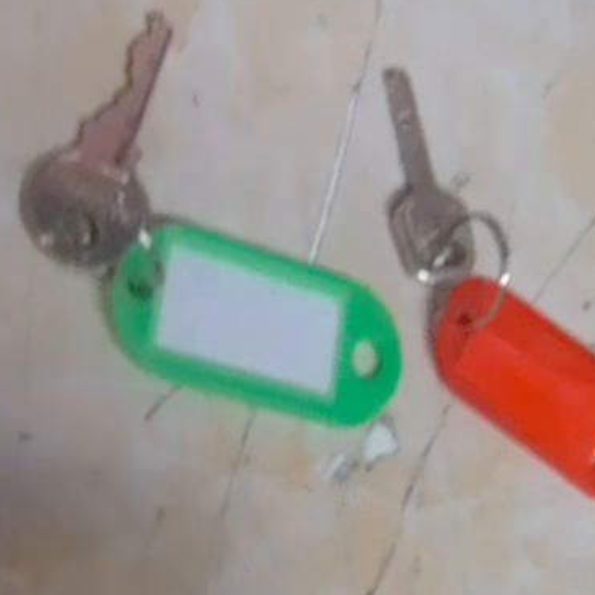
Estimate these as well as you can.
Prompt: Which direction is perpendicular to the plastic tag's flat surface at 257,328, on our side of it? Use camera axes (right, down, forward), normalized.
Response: [0.47, -0.21, -0.86]

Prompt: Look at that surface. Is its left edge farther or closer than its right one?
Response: closer

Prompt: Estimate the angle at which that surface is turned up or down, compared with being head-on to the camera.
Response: 12 degrees up

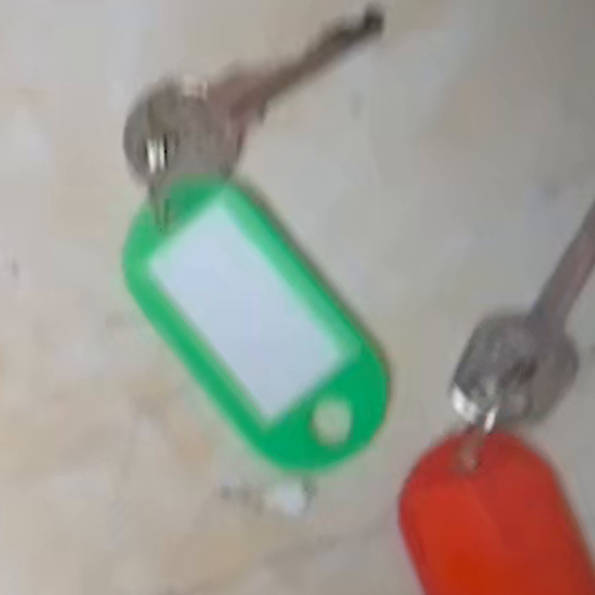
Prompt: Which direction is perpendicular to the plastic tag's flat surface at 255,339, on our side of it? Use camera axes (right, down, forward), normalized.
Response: [0.07, -0.31, -0.95]

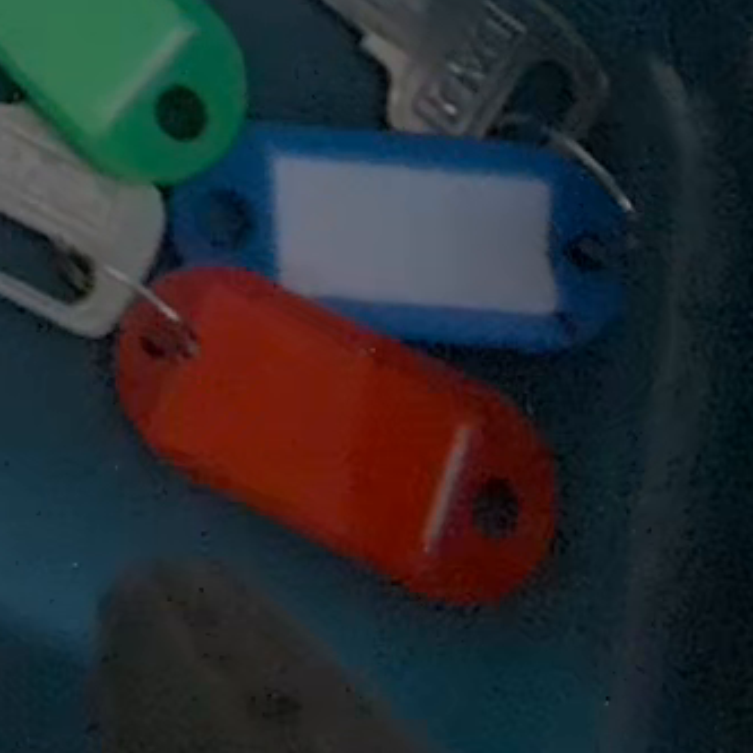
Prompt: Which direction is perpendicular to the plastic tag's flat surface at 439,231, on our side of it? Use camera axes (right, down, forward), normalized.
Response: [0.41, 0.03, -0.91]

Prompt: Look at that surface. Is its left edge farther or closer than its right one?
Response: closer

